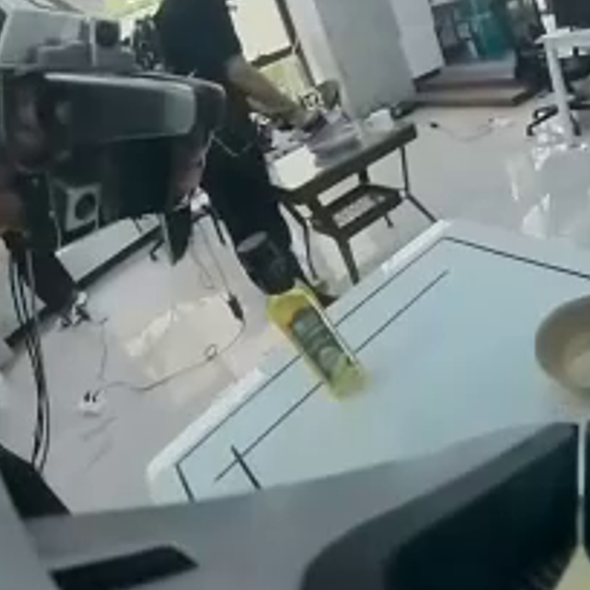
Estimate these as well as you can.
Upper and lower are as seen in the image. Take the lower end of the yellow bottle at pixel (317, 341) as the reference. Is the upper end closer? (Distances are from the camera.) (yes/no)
Yes
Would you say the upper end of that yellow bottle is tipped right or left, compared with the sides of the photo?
Left
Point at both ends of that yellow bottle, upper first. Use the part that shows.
(280, 289) and (356, 391)
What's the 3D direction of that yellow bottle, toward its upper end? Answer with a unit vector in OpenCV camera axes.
x=-0.51, y=-0.74, z=-0.44
